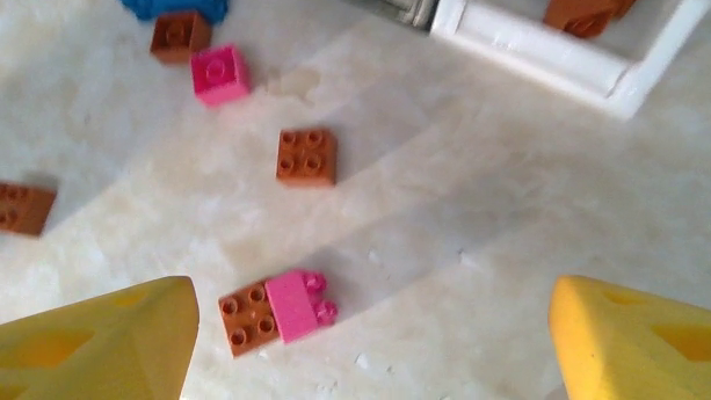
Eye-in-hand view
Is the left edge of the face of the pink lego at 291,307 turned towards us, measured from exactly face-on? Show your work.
Normal (right, down, forward): [-0.18, -0.25, -0.95]
Result: No.
